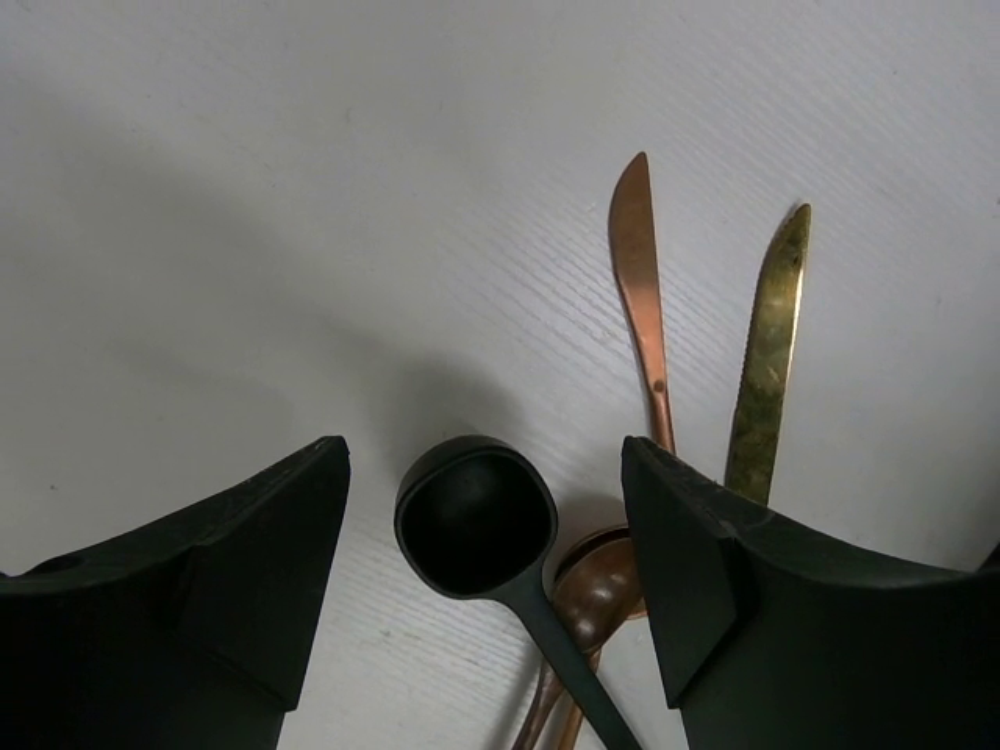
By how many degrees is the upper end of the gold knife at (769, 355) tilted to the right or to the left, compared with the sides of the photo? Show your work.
Ends: upper (796, 204); lower (742, 499)
Result: right by 10 degrees
